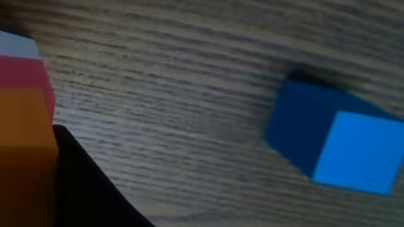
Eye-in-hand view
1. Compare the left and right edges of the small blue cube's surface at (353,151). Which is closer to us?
The left edge
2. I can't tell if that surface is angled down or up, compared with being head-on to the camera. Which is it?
Down
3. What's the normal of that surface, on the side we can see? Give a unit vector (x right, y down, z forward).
x=0.42, y=0.40, z=-0.81
